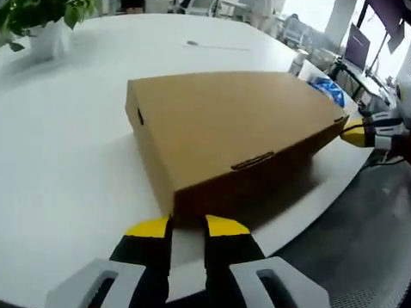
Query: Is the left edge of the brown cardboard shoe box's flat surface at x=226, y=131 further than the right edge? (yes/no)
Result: no
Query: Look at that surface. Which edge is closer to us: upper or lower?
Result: lower
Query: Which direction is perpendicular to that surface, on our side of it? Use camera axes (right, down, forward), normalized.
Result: x=0.16, y=-0.65, z=-0.74
